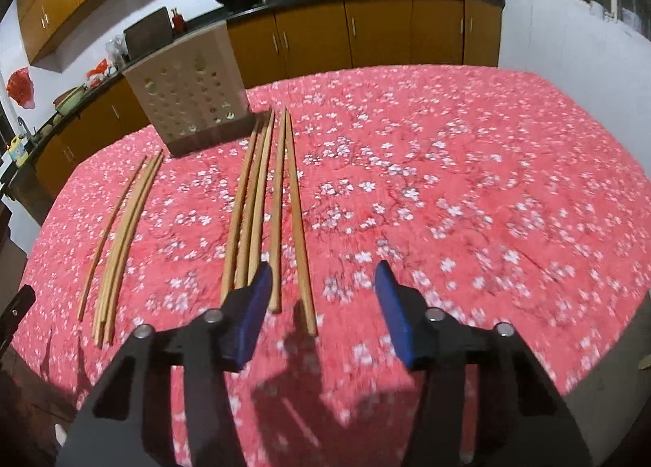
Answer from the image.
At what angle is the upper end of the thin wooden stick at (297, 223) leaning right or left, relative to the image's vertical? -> 6° left.
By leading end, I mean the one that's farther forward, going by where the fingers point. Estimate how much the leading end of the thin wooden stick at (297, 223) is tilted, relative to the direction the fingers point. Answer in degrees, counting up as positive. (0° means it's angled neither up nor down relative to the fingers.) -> 34
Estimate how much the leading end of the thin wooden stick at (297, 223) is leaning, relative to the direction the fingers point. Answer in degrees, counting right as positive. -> -10
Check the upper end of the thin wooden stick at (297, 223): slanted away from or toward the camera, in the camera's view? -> Away from the camera.
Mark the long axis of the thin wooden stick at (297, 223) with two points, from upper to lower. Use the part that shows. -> (287, 109) and (312, 336)
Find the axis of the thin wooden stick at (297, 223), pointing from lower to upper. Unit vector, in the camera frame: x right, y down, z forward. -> [-0.15, -0.81, 0.57]
